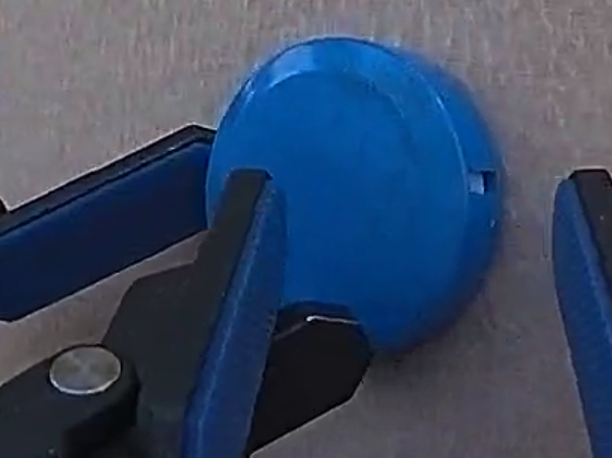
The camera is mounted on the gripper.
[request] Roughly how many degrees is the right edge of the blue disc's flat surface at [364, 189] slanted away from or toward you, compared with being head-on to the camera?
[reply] toward by 28°
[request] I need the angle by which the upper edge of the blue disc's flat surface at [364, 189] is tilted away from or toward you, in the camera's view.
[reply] toward by 4°
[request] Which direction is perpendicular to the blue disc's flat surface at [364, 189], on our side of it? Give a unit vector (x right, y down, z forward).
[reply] x=-0.52, y=0.09, z=-0.85
